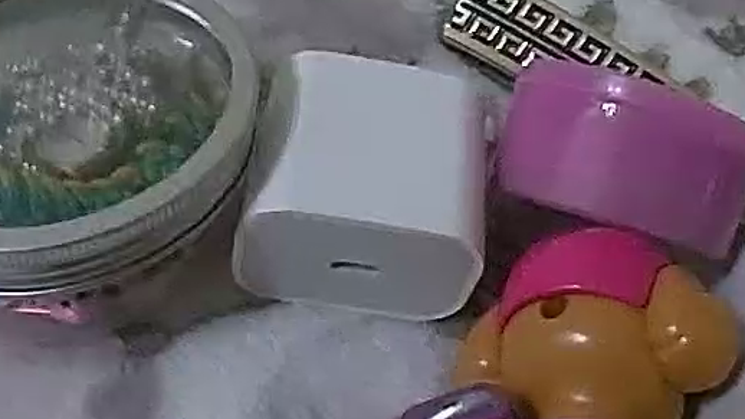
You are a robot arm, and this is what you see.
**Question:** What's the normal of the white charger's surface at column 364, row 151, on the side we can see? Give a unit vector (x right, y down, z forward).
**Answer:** [0.18, -0.61, -0.78]

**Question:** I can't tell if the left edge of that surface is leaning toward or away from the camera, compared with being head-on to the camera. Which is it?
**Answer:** Toward the camera

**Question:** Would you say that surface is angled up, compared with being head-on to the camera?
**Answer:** Yes

